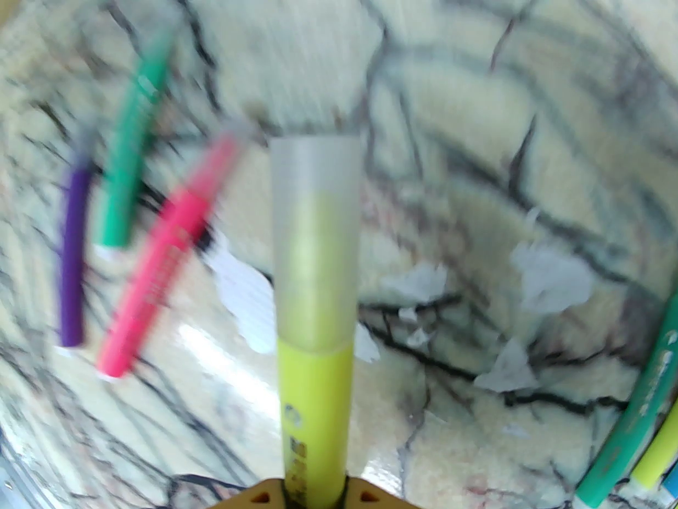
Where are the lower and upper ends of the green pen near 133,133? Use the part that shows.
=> 112,257 and 171,15
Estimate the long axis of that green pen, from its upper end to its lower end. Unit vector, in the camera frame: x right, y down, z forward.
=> [-0.11, 0.99, -0.05]
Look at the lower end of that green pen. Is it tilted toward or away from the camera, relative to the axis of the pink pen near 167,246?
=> toward the camera
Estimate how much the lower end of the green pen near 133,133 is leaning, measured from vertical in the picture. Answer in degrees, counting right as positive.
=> -14
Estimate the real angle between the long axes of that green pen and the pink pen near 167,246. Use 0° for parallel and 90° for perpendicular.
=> 27 degrees
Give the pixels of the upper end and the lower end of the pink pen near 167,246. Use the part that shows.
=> 244,121 and 105,379
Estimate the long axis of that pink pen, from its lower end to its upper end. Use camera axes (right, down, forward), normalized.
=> [0.55, -0.84, -0.01]
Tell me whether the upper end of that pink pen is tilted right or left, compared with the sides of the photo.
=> right
